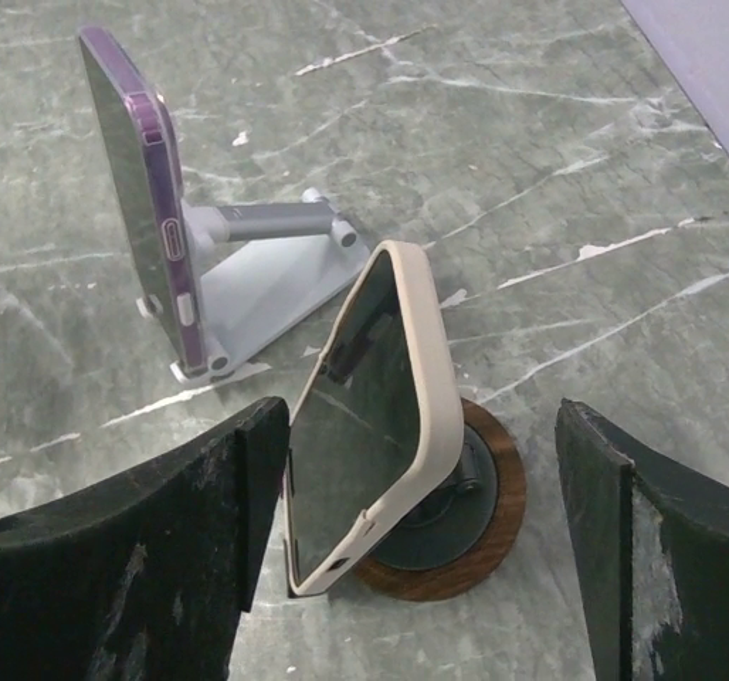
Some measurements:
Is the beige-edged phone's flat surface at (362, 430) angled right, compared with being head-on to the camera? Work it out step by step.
Normal (right, down, forward): (-0.94, -0.07, -0.33)
Result: No

